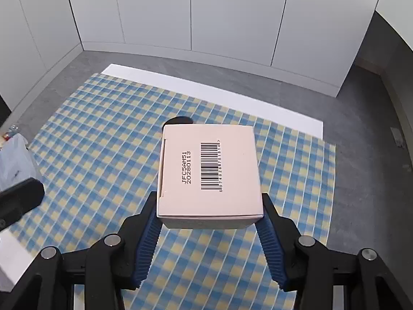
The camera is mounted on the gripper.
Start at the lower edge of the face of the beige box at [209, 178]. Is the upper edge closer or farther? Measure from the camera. farther
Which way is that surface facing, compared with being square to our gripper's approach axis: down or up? up
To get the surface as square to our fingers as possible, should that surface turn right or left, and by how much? turn it left by 1 degree
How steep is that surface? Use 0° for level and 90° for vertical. 7 degrees
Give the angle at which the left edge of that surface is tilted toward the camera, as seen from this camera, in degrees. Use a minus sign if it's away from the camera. 2
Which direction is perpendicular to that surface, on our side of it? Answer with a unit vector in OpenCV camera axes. [0.02, -0.43, -0.90]
